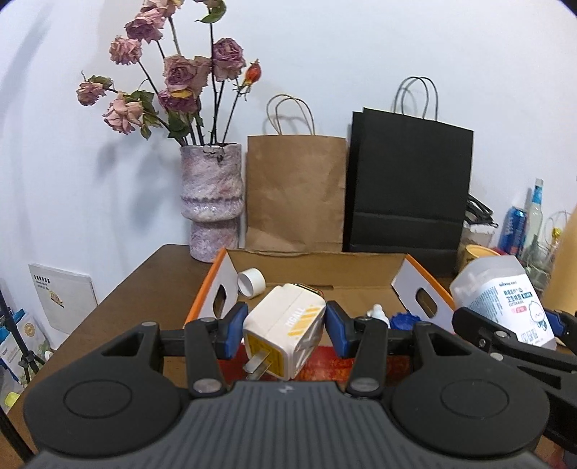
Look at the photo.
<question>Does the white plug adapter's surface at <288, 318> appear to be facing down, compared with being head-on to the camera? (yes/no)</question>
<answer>No</answer>
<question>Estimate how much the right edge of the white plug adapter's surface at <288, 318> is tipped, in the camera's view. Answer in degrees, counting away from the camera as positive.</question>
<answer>-2</answer>
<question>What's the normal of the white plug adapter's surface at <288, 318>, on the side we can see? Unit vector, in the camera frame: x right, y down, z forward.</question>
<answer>[-0.03, -0.83, -0.56]</answer>
